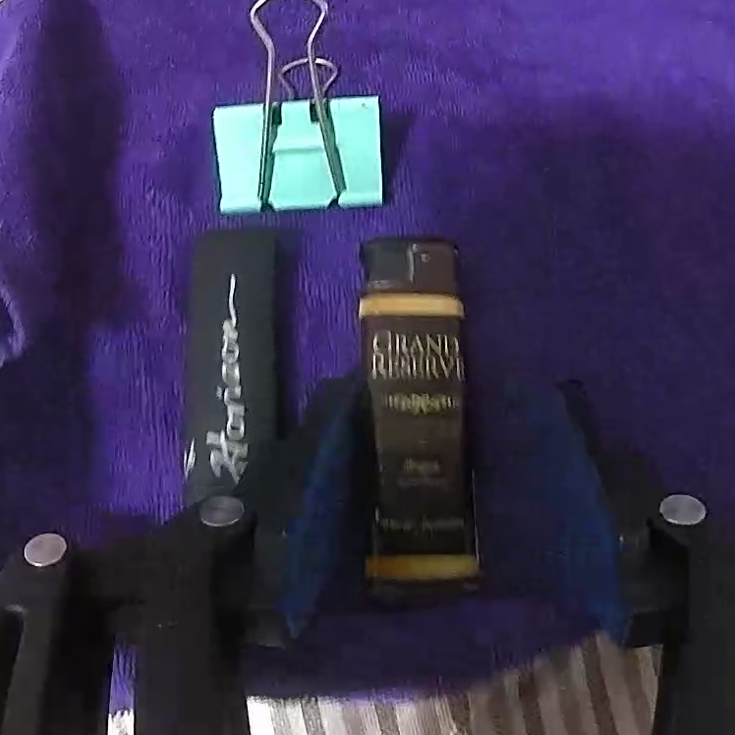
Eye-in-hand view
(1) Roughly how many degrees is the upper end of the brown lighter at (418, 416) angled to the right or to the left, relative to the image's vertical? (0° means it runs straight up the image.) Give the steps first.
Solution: Ends: upper (408, 238); lower (430, 593)
Result: left by 4 degrees
